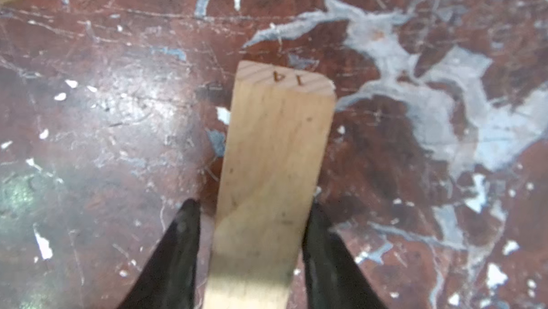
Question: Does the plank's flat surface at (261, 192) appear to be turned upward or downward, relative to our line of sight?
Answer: down

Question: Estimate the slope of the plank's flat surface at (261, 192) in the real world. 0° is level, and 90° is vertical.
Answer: 3 degrees

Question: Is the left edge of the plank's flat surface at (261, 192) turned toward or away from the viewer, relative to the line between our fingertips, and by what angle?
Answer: away by 6 degrees

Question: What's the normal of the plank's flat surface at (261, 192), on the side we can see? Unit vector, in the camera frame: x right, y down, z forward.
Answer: x=-0.01, y=0.54, z=-0.84

